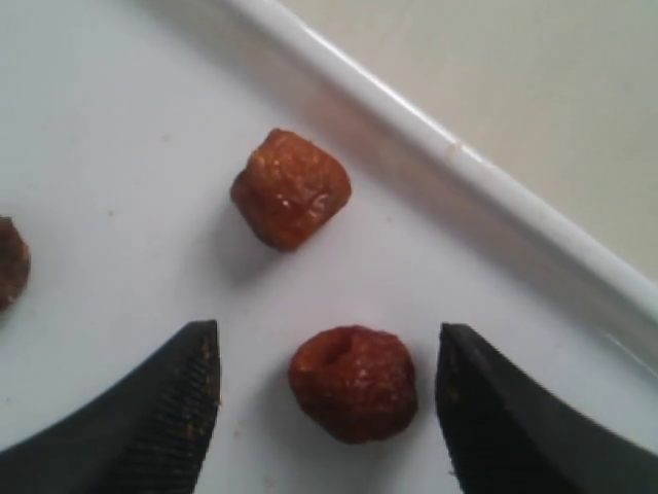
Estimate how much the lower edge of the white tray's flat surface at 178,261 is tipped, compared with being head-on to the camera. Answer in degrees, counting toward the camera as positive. -11
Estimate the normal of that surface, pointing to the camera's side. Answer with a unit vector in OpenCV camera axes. x=0.03, y=0.17, z=-0.99
